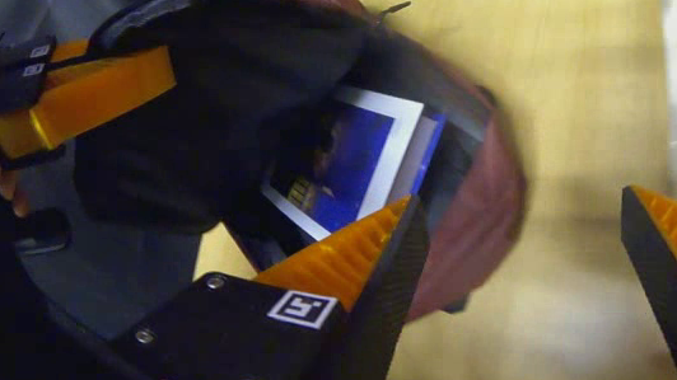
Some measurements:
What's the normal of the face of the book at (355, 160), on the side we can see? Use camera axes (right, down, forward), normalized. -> x=-0.69, y=-0.07, z=-0.72
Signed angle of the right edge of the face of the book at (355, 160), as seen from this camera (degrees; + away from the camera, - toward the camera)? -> -42
